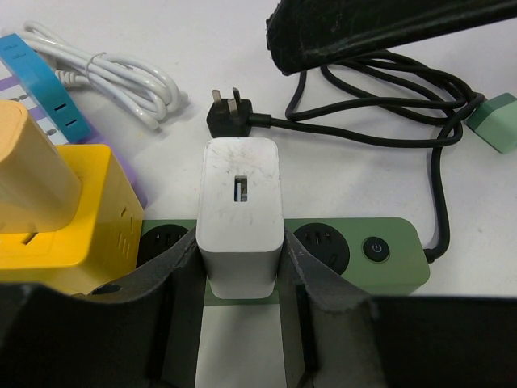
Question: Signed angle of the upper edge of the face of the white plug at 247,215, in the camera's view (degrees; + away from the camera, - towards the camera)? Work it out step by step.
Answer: Normal (right, down, forward): [0.05, -0.56, -0.82]
Result: 30

